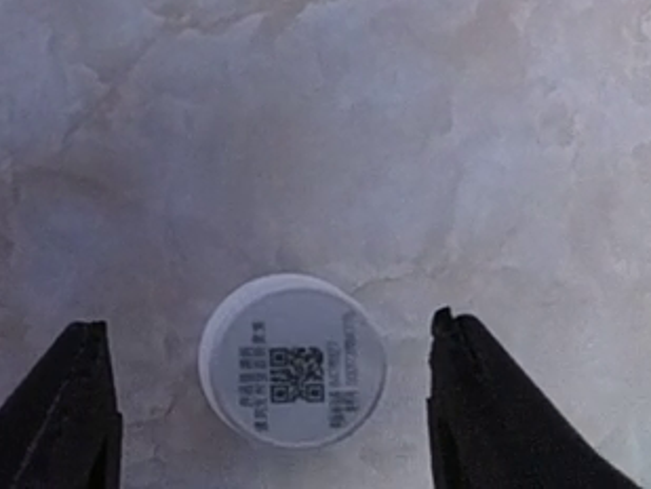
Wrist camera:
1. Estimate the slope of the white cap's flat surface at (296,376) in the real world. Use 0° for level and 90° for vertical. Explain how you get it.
Normal (right, down, forward): (0.07, -0.01, -1.00)
Up: (0.12, -0.12, -0.99)
Result: 7°
